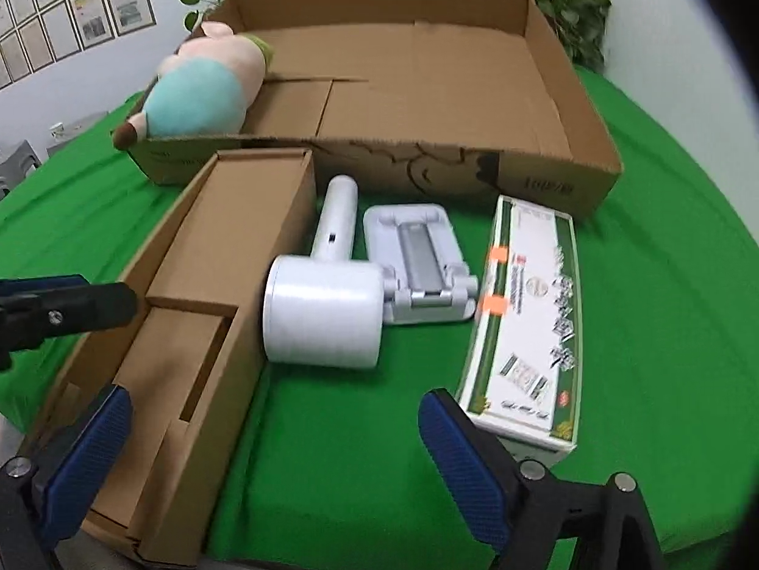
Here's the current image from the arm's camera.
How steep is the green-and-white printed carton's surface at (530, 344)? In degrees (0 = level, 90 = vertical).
1 deg

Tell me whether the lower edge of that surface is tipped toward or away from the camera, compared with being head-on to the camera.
toward

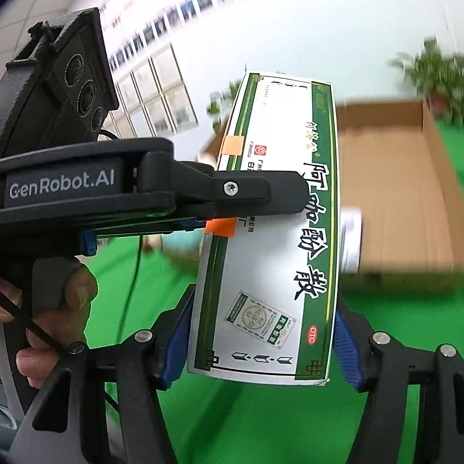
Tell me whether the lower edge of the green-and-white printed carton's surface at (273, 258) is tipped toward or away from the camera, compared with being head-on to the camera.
toward

